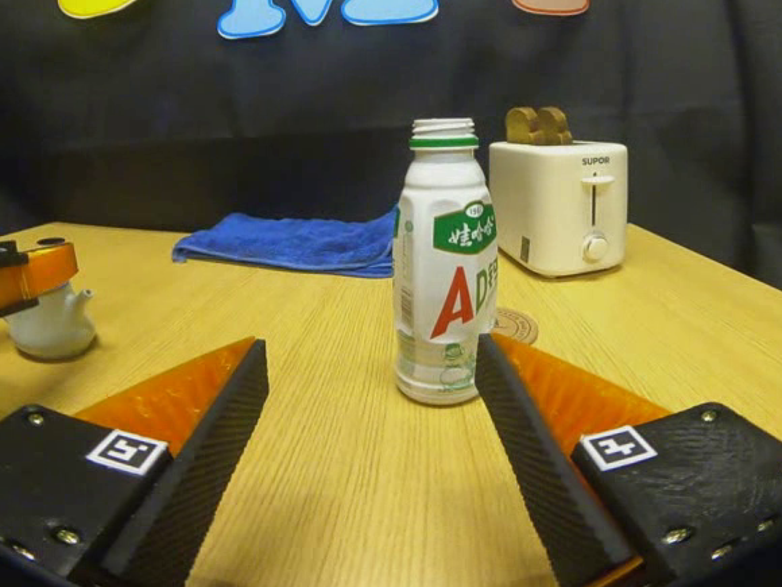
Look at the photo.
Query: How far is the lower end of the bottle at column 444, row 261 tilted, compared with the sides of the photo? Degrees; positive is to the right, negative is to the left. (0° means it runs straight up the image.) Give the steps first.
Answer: Ends: lower column 436, row 404; upper column 444, row 119
Result: -2
